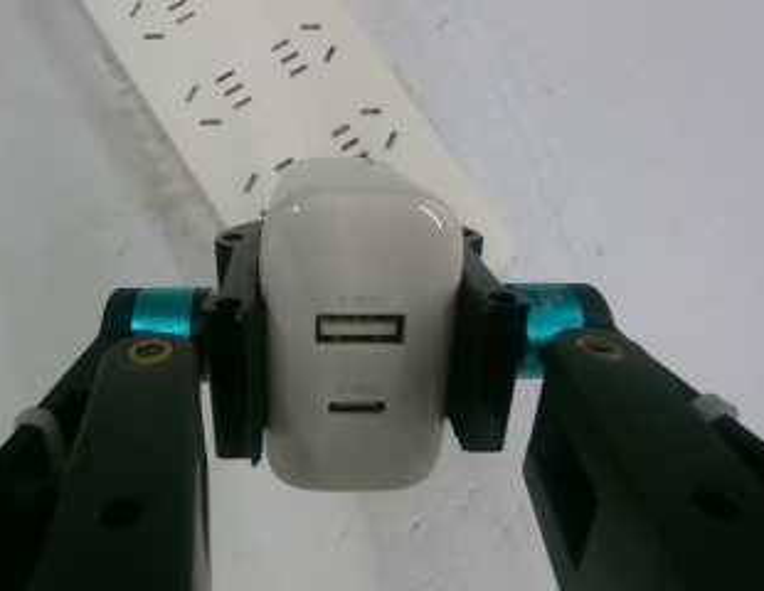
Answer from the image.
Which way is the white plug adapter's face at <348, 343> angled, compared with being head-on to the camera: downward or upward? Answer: down
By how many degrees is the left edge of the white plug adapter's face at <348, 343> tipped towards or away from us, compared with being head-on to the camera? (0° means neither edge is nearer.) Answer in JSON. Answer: {"direction": "towards", "degrees": 3}
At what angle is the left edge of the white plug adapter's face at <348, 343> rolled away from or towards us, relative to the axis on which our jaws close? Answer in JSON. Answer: {"direction": "away", "degrees": 3}
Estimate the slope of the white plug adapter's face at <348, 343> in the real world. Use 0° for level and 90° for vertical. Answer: 26 deg
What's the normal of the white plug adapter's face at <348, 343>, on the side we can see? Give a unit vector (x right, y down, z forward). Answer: x=0.10, y=0.27, z=-0.96
